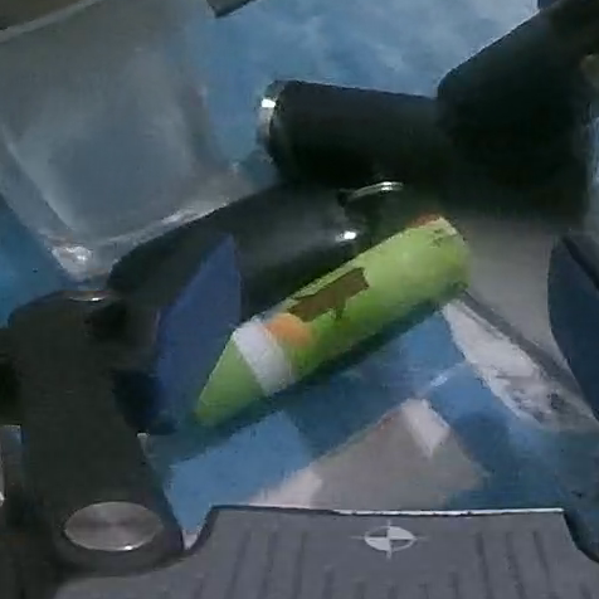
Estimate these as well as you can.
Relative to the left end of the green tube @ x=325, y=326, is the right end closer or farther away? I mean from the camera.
farther away

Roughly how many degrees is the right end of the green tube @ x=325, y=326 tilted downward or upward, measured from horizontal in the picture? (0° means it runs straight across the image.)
up by 32°

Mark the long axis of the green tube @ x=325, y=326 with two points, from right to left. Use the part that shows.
x=463, y=237 and x=184, y=411

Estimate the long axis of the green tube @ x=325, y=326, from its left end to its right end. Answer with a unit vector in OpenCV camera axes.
[0.84, -0.52, 0.14]

